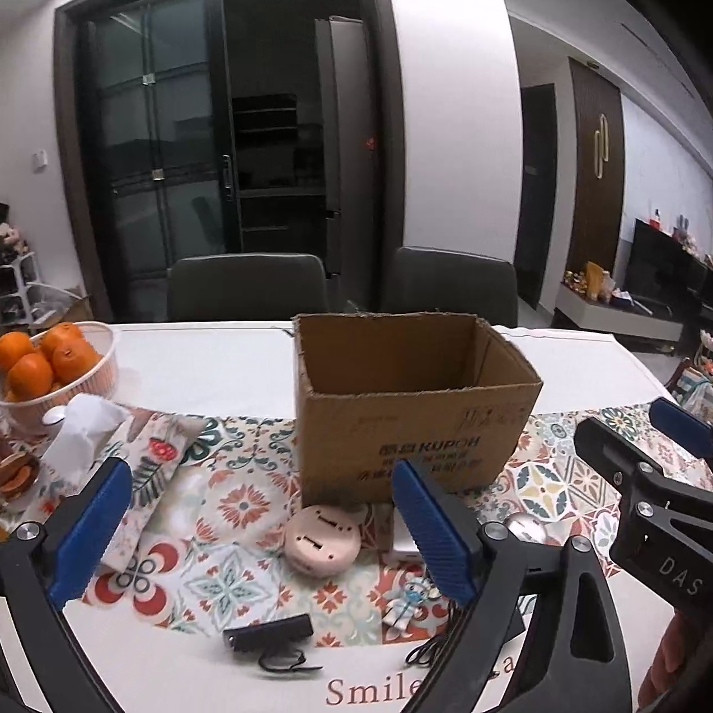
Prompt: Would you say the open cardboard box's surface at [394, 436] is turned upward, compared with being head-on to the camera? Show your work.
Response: Normal (right, down, forward): x=0.18, y=0.53, z=-0.83
Result: no

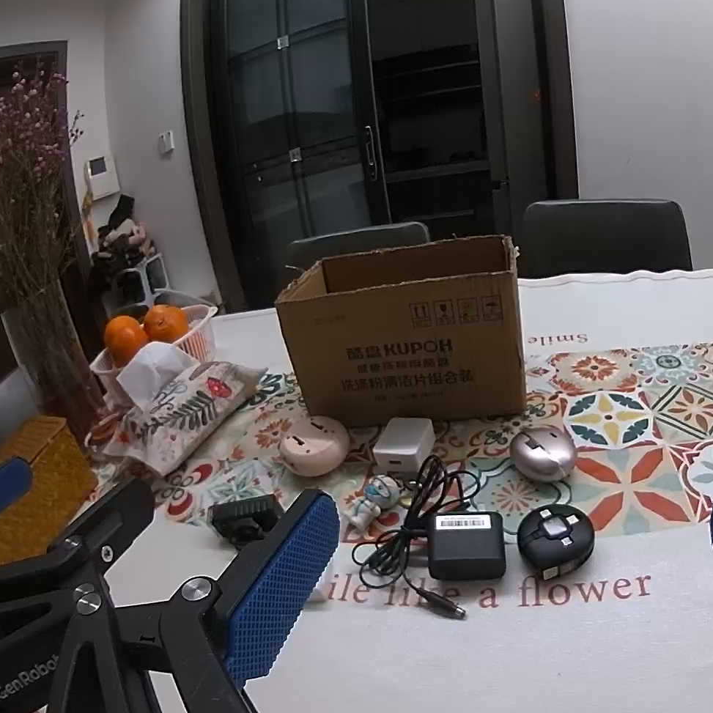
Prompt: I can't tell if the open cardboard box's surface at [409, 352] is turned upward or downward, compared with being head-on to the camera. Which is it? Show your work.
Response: Normal (right, down, forward): x=-0.25, y=0.48, z=-0.84
Result: down

